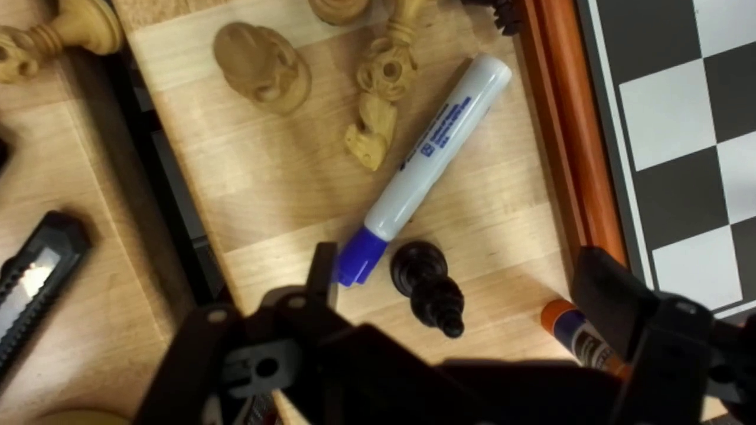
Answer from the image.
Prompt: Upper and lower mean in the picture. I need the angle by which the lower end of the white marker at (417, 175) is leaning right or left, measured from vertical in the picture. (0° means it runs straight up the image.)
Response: 35° left

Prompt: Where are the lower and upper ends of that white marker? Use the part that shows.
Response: (340, 282) and (499, 60)

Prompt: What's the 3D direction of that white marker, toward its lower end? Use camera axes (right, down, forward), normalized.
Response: [-0.57, 0.81, 0.16]

